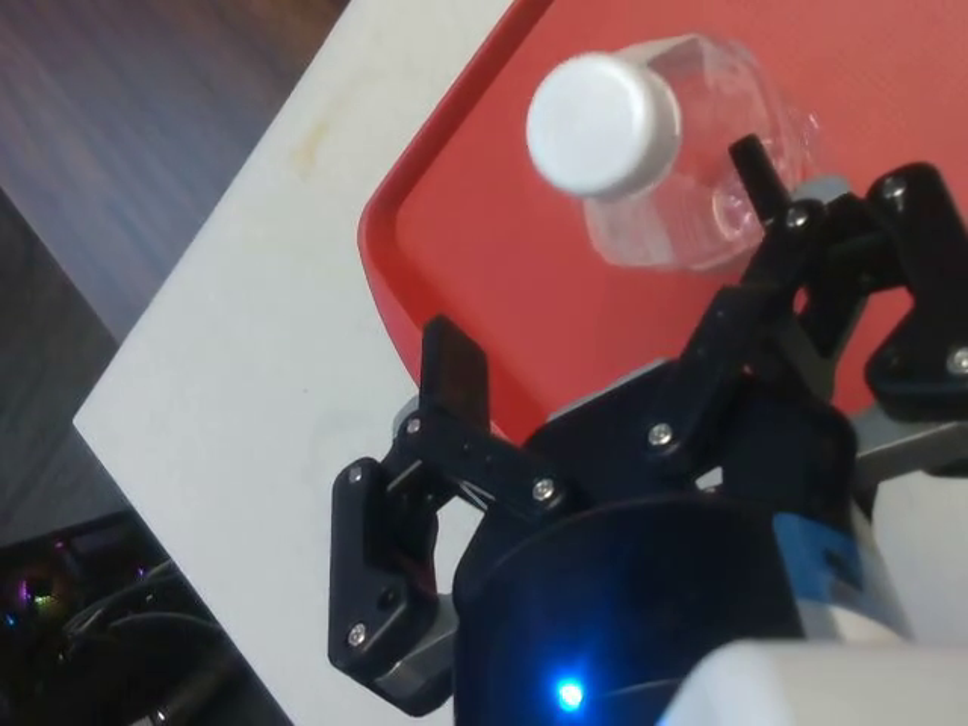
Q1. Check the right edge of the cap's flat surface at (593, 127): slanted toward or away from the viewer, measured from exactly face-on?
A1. toward

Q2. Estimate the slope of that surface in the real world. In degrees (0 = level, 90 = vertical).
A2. 2 degrees

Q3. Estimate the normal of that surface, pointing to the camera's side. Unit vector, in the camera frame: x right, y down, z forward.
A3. x=-0.46, y=0.06, z=-0.88

